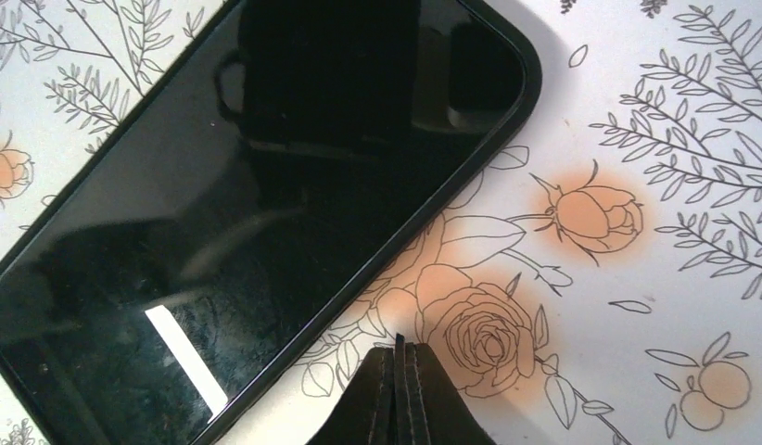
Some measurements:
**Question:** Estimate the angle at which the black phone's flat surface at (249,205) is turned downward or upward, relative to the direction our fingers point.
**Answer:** up by 30 degrees

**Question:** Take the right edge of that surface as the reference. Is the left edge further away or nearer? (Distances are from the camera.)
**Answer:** further away

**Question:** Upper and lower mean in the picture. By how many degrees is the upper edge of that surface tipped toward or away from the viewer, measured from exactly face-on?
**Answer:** away by 9 degrees

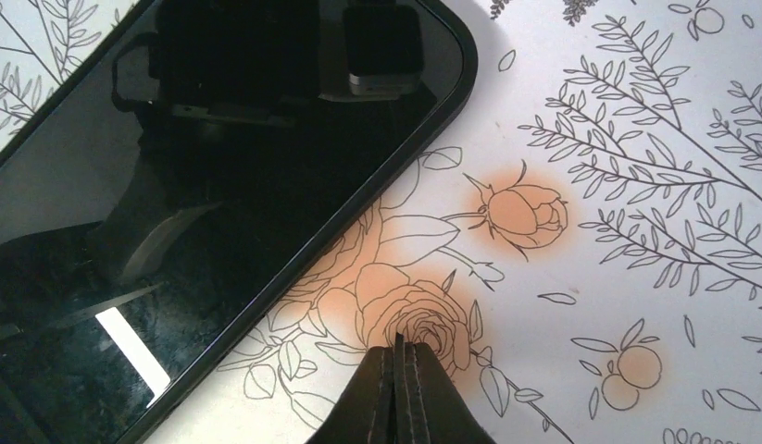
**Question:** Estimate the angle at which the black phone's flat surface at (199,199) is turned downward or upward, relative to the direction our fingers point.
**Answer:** up by 27 degrees

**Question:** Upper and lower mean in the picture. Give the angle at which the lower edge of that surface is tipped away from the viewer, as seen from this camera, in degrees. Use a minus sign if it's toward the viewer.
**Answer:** -6

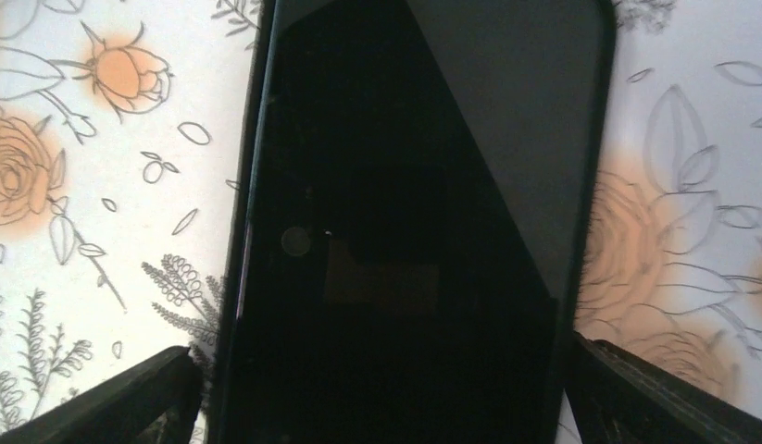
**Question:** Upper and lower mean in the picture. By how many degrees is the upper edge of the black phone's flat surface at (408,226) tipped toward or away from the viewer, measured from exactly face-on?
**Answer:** toward by 2 degrees

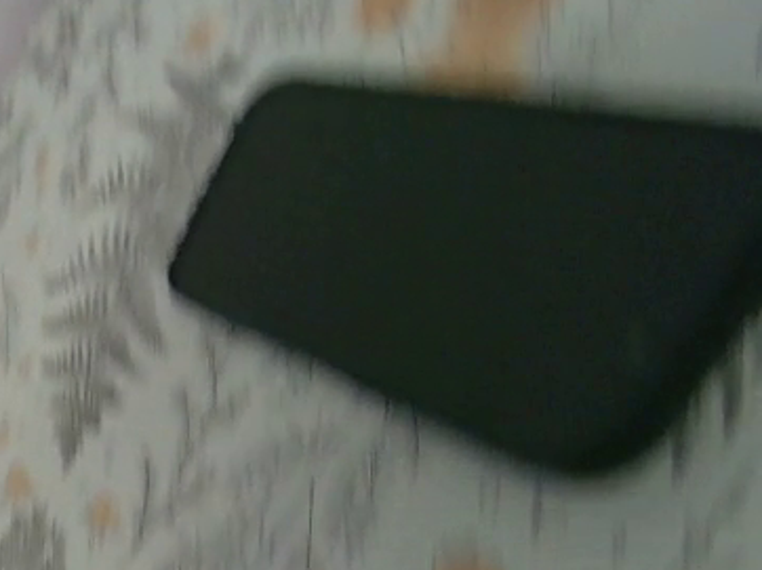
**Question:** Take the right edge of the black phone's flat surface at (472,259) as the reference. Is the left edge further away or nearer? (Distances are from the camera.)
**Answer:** further away

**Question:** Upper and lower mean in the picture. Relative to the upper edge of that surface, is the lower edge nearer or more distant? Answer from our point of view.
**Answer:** nearer

